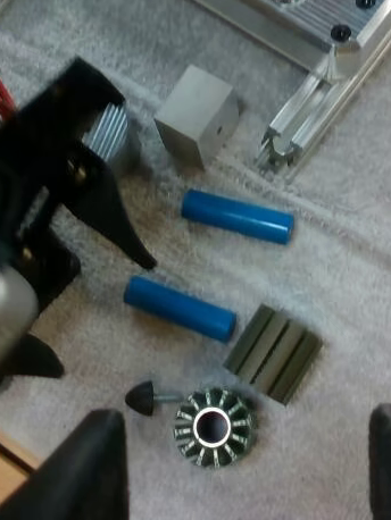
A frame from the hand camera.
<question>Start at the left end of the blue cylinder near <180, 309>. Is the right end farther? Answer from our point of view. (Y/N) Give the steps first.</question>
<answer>Ends: right <234, 329>; left <126, 288>
Axis, left to right (right, down, forward): [0.91, 0.33, -0.25]
Result: N</answer>
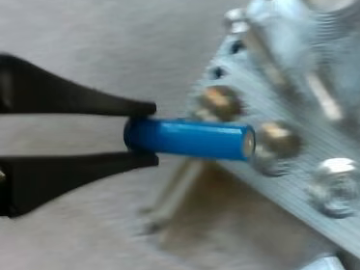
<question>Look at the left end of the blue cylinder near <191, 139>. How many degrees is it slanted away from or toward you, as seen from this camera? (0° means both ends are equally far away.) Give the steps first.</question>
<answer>Ends: left <124, 131>; right <254, 146>
Axis, right to left (right, down, forward): [-0.91, -0.10, 0.41]
Result: away by 23°</answer>
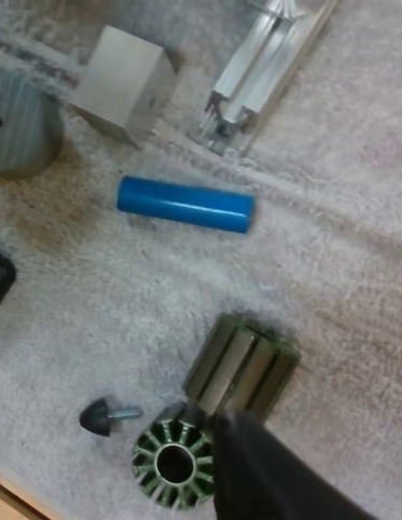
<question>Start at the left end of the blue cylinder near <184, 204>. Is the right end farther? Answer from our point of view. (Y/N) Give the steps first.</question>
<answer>Ends: right <252, 215>; left <118, 193>
Axis, left to right (right, down, forward): [0.97, 0.19, -0.14]
Result: N</answer>
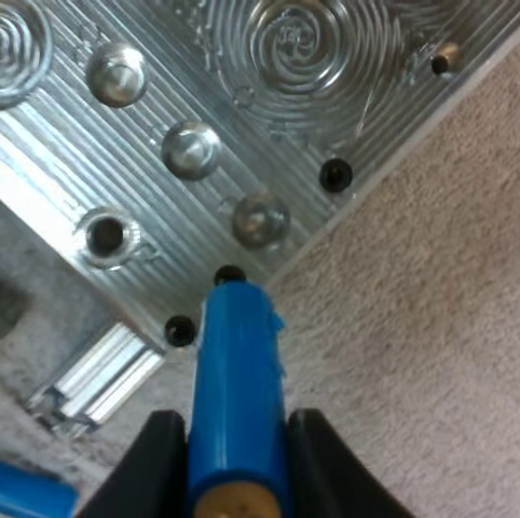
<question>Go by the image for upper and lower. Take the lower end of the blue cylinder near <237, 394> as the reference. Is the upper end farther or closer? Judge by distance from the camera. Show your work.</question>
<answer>Ends: upper <239, 282>; lower <236, 515>
Axis, lower to upper (right, down, forward): [-0.02, -0.37, 0.93]
Result: farther</answer>
